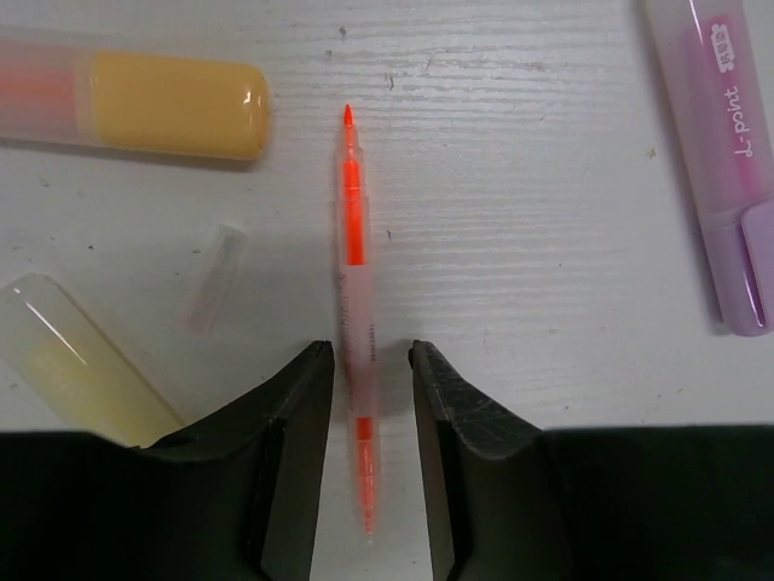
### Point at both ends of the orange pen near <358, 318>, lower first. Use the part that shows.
<370, 537> and <347, 105>

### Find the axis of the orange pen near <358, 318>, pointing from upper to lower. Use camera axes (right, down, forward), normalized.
(0.04, 0.97, 0.22)

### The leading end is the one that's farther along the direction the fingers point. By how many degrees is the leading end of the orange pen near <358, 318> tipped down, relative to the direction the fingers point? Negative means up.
-53

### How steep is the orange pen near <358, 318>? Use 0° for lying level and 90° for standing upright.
1 deg

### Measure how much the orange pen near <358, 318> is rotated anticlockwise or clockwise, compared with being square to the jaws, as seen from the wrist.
Anticlockwise by 2 deg

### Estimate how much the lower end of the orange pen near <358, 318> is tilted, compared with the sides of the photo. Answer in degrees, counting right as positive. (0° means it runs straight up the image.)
3

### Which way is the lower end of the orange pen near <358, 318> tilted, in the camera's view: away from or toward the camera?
Away

